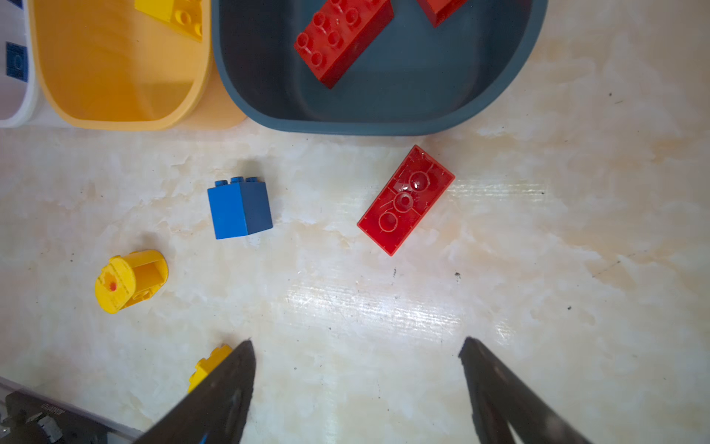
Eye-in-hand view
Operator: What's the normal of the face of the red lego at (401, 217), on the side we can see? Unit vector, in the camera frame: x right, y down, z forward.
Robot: [-0.33, 0.11, -0.94]
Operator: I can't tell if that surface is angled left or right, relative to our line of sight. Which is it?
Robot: Left.
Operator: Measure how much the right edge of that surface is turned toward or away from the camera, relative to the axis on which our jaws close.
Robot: 19° toward.
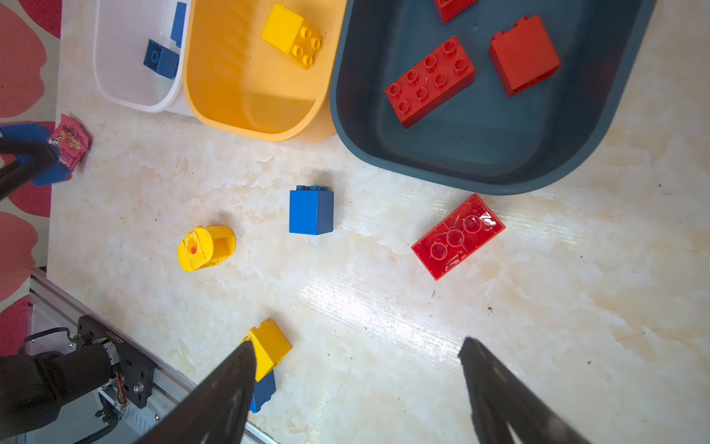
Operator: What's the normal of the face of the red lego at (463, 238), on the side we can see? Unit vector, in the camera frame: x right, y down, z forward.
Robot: [-0.42, 0.00, -0.91]
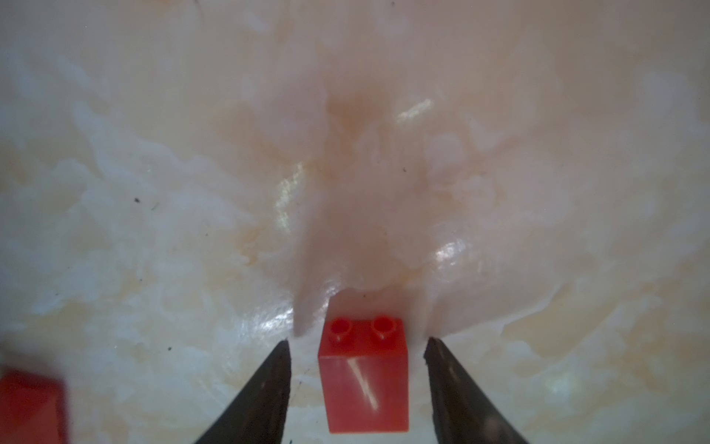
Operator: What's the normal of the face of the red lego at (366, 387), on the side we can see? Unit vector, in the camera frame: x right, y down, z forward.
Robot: [-0.03, 0.37, -0.93]
